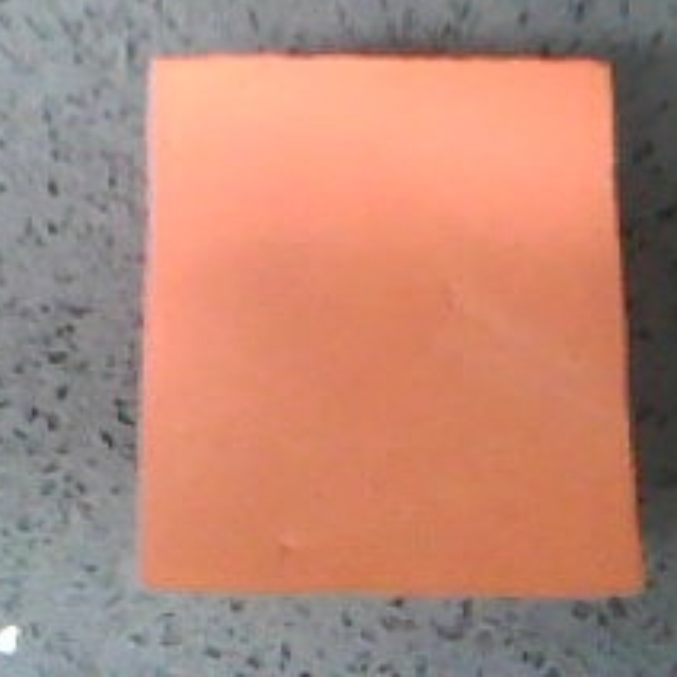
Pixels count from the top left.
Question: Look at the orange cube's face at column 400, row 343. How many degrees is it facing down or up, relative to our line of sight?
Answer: up by 6 degrees

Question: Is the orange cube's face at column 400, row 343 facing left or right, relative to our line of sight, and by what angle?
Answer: right by 6 degrees

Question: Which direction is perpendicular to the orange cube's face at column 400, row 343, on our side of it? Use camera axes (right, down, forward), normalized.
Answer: [0.07, -0.11, -0.99]

